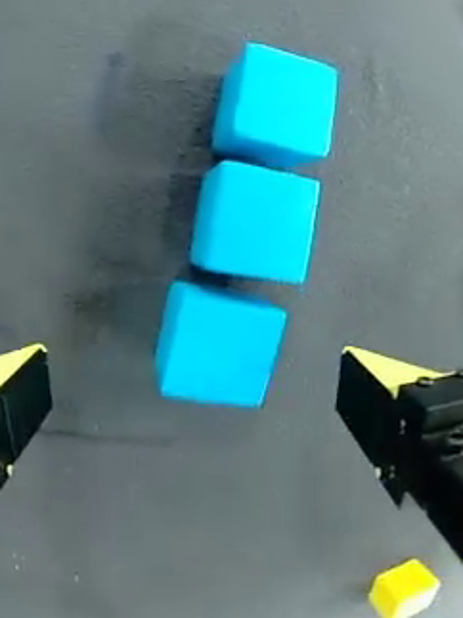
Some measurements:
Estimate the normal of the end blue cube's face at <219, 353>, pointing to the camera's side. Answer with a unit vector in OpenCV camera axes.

(0.24, 0.21, -0.95)

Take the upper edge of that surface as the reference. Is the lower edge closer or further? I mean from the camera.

Further.

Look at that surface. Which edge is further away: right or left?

The right edge.

